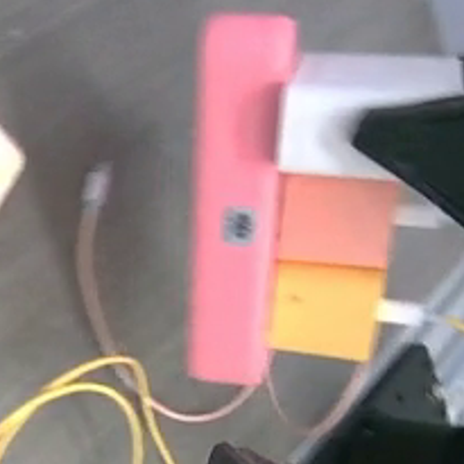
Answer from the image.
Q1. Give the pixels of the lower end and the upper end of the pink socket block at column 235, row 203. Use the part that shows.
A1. column 223, row 382 and column 248, row 14

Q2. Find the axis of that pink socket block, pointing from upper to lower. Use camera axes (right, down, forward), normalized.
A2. [-0.05, 0.91, 0.40]

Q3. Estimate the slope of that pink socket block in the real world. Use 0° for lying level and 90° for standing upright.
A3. 22 deg

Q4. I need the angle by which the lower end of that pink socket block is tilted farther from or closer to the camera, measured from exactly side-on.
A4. 23 deg farther from the camera

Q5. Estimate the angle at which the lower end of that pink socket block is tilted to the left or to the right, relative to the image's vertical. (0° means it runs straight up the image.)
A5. 4 deg to the left

